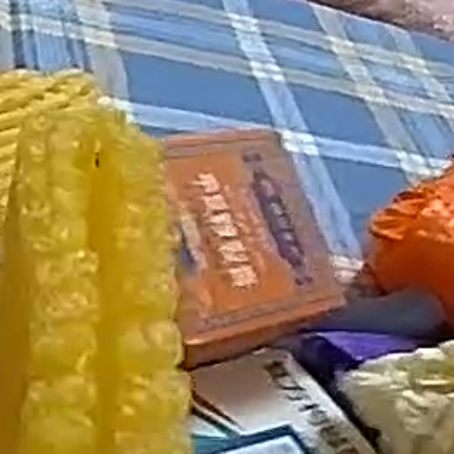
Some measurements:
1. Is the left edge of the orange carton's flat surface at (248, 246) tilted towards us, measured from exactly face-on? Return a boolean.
true
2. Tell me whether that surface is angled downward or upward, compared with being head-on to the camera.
upward
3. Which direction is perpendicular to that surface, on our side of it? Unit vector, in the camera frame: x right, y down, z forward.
[0.58, -0.42, -0.70]
